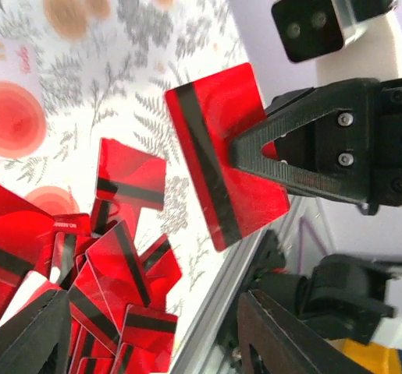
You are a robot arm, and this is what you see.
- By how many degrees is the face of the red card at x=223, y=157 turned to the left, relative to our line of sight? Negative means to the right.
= -32
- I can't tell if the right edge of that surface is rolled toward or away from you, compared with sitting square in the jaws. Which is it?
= away from me
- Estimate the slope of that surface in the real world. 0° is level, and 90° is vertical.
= 28 degrees
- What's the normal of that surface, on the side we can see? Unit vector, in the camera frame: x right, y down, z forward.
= [0.48, 0.05, -0.88]
